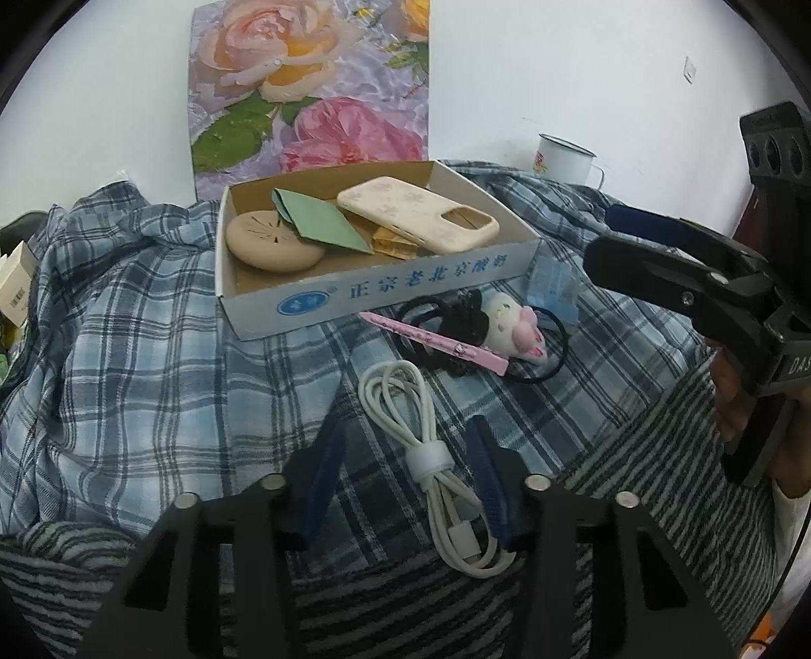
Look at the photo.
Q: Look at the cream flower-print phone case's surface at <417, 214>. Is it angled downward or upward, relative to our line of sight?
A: Up
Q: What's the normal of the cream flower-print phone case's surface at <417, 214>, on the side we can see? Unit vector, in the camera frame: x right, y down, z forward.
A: x=0.01, y=-0.65, z=-0.76
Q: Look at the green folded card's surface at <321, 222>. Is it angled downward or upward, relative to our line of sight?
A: Up
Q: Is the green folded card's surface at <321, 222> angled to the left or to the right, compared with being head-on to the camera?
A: Right
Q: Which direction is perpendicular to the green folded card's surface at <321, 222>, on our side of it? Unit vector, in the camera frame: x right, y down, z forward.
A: x=0.54, y=-0.68, z=-0.49
